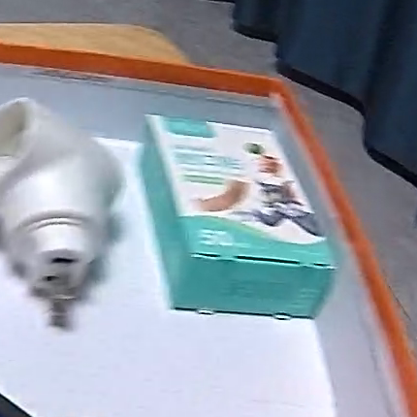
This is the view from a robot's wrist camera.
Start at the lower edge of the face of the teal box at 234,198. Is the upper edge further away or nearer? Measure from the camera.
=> Further away
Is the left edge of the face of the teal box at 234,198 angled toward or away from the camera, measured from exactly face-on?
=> Toward
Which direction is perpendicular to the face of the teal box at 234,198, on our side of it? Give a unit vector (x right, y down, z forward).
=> x=0.28, y=-0.77, z=-0.57
